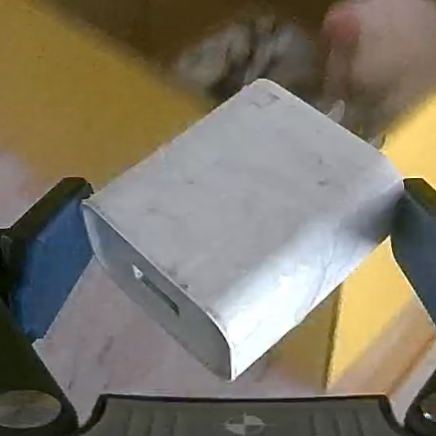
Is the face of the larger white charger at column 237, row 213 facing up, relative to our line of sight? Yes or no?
Yes.
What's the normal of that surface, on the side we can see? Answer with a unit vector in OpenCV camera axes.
(-0.03, -0.58, -0.81)
